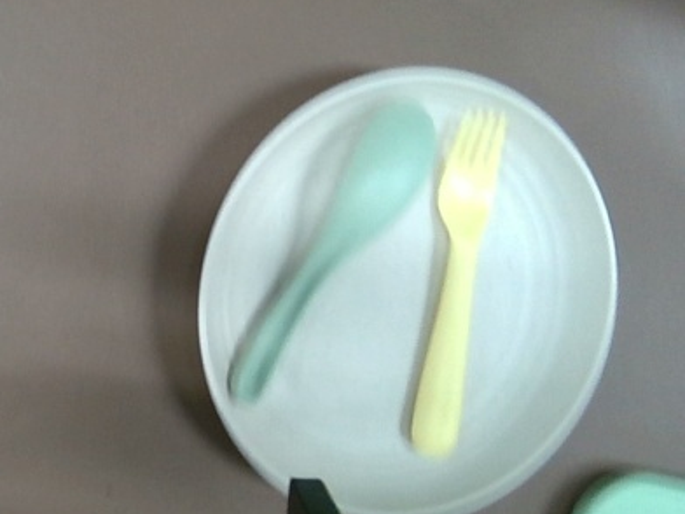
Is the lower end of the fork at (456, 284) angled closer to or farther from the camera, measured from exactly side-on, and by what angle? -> 4° farther.
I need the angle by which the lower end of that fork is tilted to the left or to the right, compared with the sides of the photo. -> 7° left.
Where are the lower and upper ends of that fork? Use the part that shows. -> (433, 457) and (478, 110)
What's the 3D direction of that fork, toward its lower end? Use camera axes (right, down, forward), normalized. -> (-0.11, 0.99, 0.05)
